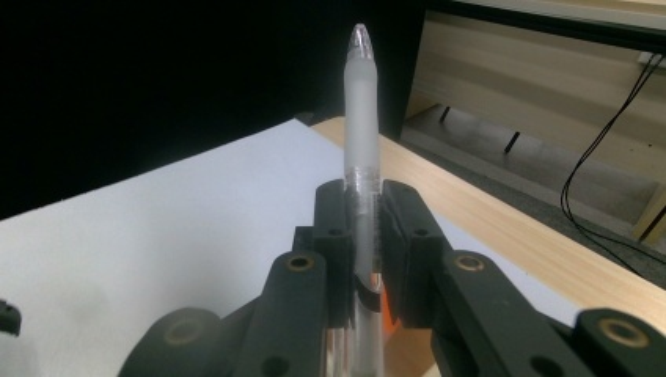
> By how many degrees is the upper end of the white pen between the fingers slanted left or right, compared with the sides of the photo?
2° left.
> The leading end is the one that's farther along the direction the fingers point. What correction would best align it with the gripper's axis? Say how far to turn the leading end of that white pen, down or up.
Turn it 59° down.
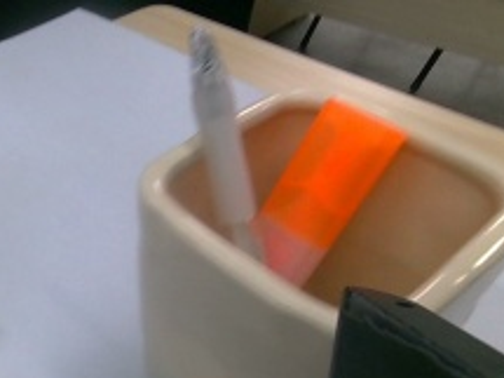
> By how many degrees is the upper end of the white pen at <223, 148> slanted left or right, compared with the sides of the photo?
12° left.
